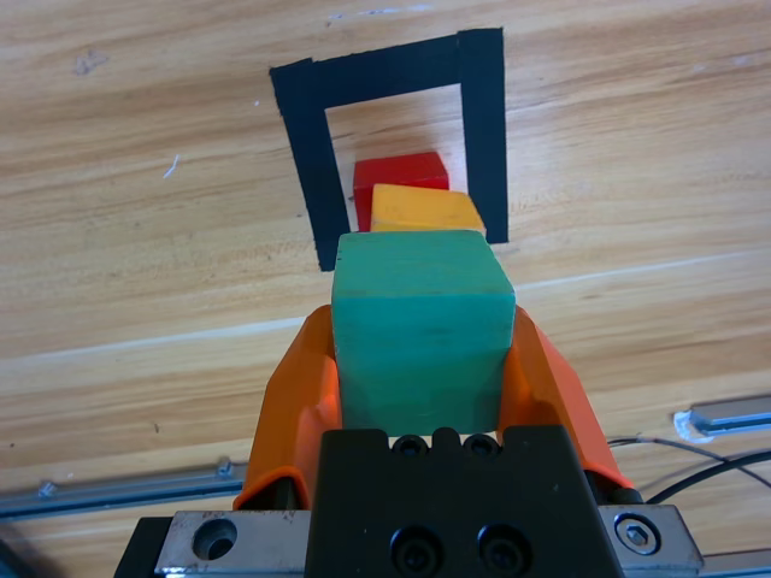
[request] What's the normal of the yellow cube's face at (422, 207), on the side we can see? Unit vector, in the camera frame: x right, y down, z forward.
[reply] x=0.08, y=-0.82, z=-0.56
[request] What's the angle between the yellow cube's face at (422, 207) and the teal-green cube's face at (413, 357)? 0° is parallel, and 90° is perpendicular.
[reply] 83°
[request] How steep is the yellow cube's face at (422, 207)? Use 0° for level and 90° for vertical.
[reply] 86°
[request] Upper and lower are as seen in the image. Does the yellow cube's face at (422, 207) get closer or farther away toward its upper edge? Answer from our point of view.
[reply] farther away
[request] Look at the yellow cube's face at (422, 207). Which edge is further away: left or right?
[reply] the right edge
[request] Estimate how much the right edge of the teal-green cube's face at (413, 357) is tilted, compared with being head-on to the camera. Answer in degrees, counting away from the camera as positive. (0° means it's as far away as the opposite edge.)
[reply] 5
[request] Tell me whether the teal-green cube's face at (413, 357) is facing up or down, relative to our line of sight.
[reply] down
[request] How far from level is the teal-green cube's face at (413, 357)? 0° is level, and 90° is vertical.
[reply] 3°
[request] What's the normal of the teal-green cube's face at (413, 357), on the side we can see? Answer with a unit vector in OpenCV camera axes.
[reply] x=0.02, y=0.45, z=-0.89
